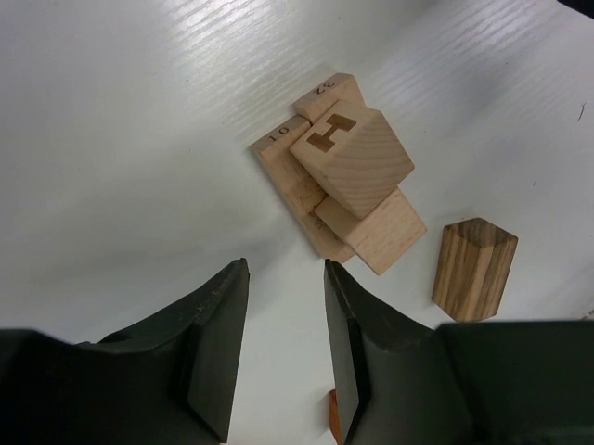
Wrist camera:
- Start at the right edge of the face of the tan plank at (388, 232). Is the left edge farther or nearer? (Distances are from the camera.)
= nearer
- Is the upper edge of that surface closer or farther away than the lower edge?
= closer
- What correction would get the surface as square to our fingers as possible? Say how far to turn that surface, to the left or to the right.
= turn it 23° left
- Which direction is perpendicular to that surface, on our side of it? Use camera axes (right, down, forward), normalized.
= [0.35, 0.41, -0.84]
